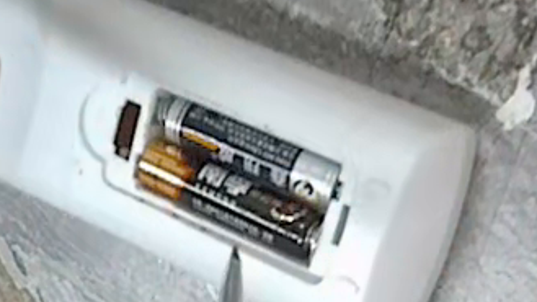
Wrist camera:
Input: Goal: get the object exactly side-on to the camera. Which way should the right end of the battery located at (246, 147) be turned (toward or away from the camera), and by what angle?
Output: turn it 23° away from the camera
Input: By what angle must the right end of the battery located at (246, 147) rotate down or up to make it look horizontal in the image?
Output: turn it 24° up
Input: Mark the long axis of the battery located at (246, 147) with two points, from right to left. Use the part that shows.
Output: (336, 188) and (154, 106)
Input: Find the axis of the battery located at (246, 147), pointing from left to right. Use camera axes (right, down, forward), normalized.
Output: [0.86, 0.35, -0.37]
